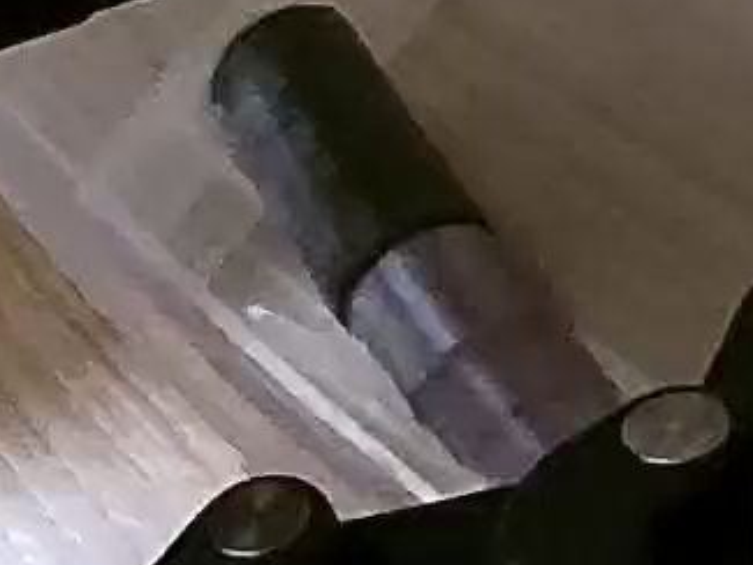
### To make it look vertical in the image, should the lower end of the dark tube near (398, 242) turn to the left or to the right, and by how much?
Turn it 35 degrees to the left.

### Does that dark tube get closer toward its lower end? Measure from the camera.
Yes.

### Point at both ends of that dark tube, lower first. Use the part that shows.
(558, 451) and (255, 21)

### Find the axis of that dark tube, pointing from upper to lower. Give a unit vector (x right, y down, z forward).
x=0.51, y=0.72, z=-0.48

